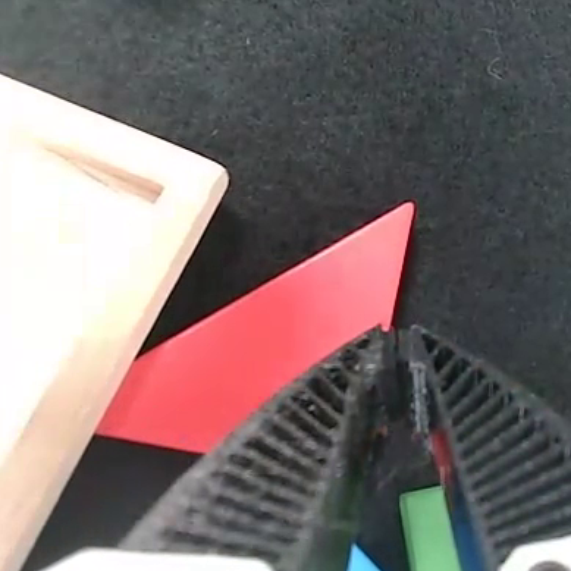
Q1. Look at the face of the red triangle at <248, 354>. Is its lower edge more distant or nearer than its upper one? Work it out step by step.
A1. Normal (right, down, forward): (0.00, -0.24, -0.97)
Result: nearer

